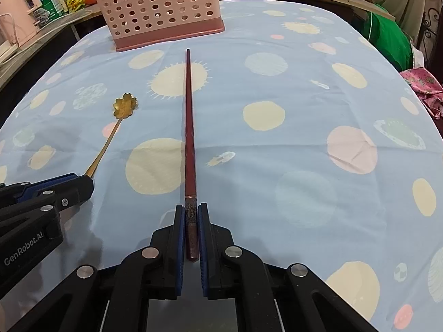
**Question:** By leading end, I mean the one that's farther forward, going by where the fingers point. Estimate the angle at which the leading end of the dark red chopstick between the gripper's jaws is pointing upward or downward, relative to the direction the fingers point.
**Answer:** upward by 39°

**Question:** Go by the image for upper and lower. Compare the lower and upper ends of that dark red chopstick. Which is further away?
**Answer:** the upper end

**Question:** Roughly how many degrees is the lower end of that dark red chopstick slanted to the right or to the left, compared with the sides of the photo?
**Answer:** to the right by 1°

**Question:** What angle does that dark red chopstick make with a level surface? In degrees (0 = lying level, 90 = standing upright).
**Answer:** 1°

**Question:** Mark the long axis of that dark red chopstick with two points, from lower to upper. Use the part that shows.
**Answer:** (192, 262) and (187, 49)

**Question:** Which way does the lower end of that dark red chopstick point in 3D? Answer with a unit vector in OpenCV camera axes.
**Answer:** x=0.10, y=0.82, z=-0.56

